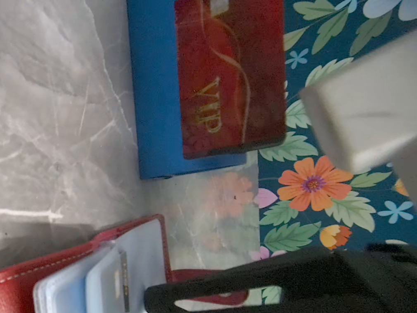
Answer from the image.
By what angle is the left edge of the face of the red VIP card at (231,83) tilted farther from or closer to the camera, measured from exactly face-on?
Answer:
17 degrees closer.
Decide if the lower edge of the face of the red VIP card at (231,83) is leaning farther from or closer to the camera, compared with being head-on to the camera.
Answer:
Closer.
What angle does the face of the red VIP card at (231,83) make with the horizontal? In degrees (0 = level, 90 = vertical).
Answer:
61 degrees.
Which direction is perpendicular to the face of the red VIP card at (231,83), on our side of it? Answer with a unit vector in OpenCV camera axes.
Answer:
(0.26, -0.11, -0.96)
